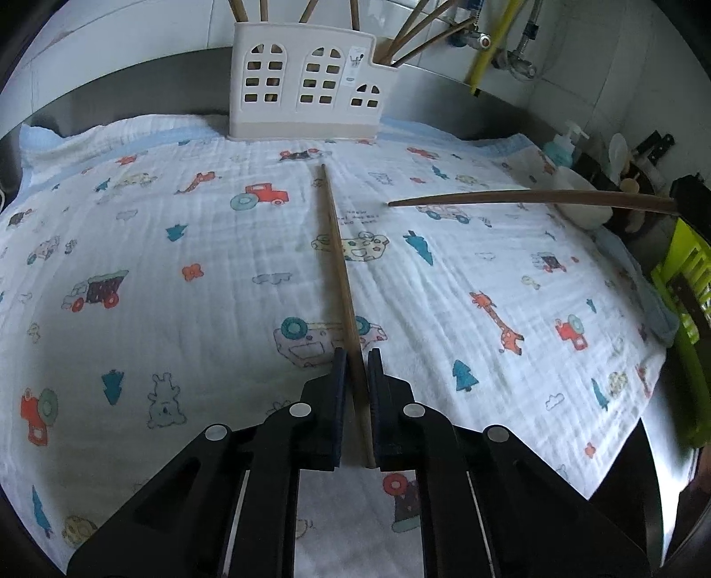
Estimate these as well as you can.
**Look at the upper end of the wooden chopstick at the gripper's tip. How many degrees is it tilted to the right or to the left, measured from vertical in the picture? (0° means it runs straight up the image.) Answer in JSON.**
{"direction": "left", "degrees": 9}

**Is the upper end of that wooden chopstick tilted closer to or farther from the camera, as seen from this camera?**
farther

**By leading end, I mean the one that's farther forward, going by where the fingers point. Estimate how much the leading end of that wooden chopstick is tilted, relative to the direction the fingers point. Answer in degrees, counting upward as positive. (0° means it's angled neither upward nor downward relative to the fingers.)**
37

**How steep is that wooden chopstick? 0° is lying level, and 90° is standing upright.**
0°

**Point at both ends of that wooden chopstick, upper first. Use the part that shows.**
(325, 164) and (373, 468)

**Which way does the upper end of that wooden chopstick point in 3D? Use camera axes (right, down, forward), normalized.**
[-0.15, -0.79, 0.59]

